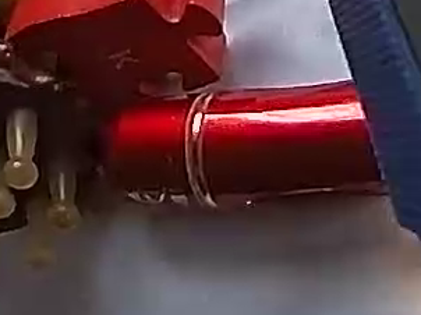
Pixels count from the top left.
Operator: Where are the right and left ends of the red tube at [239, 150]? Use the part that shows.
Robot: [377, 132] and [100, 160]
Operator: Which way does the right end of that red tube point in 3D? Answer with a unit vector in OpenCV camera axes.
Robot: (0.94, -0.08, -0.32)
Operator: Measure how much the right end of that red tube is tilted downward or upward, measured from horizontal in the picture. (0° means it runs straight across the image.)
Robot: 6° up
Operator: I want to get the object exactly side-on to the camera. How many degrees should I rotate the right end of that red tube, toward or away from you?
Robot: turn it 17° away from me
